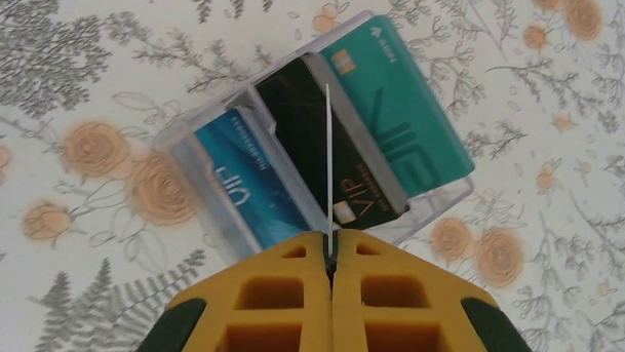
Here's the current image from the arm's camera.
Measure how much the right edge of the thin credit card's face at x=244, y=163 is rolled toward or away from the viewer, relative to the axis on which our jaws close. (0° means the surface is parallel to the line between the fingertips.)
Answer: toward by 13 deg
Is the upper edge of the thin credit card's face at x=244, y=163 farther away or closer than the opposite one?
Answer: closer
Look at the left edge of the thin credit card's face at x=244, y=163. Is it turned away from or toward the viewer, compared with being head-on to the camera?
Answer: away
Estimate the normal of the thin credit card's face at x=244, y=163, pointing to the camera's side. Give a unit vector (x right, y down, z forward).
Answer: (-0.27, 0.38, -0.88)
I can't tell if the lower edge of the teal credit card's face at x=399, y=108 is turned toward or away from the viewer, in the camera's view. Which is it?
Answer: away
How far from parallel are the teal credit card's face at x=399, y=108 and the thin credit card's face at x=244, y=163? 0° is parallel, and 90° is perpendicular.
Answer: 3 deg
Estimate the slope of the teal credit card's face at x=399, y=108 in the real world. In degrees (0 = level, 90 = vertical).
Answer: 41 deg
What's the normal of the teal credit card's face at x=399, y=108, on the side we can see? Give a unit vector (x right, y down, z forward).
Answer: (-0.32, 0.40, -0.86)
